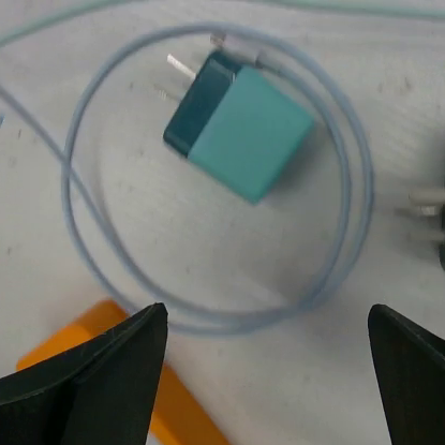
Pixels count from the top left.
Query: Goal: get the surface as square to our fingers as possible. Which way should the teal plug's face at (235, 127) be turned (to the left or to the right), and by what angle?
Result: turn it 5° to the right
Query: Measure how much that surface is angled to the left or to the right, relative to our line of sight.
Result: 9° to the left
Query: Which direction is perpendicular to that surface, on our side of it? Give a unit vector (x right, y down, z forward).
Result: [-0.19, 0.23, -0.96]
